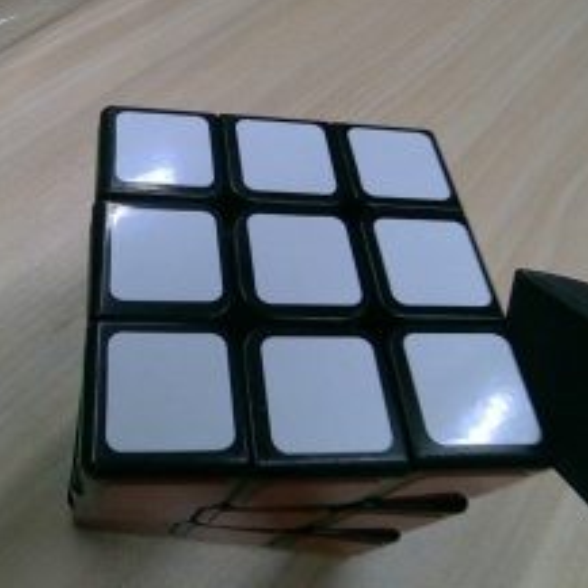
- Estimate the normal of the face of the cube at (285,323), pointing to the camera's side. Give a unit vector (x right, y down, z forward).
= x=0.26, y=-0.48, z=-0.84
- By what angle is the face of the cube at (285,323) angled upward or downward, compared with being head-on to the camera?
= up by 26°
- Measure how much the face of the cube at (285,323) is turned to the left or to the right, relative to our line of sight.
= right by 16°
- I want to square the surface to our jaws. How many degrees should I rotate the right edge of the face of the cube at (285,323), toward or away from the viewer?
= turn it toward the viewer by 5°
